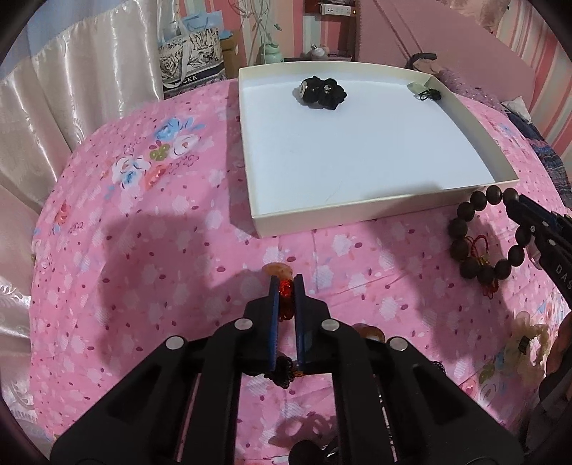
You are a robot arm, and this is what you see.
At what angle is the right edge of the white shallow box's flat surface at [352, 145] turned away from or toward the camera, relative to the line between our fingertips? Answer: Toward by 2°
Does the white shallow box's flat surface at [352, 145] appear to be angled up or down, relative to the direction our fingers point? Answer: Up
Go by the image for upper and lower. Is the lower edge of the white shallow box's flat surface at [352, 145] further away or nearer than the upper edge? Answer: Nearer
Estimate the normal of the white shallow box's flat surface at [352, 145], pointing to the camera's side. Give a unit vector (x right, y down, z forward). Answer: (-0.02, -0.41, -0.91)
